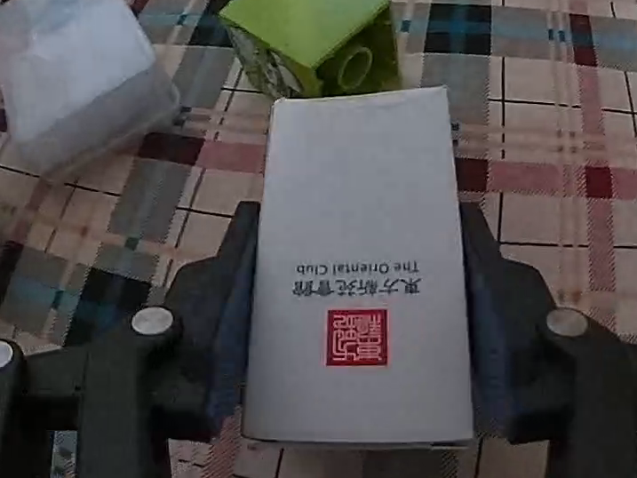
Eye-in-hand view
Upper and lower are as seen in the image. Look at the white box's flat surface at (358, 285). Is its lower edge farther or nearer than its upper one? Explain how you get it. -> Normal (right, down, forward): (-0.15, -0.38, -0.91)
Result: nearer
